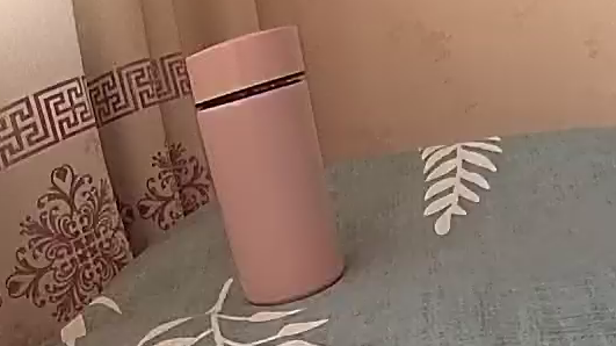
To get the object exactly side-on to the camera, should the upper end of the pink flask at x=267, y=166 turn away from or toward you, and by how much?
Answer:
turn it away from me by 10 degrees
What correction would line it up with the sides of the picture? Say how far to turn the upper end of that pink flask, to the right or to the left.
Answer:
turn it right by 12 degrees
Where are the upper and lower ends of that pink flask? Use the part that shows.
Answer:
x=242, y=35 and x=298, y=298
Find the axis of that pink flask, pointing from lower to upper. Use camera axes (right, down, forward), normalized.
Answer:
[-0.22, -0.96, -0.18]
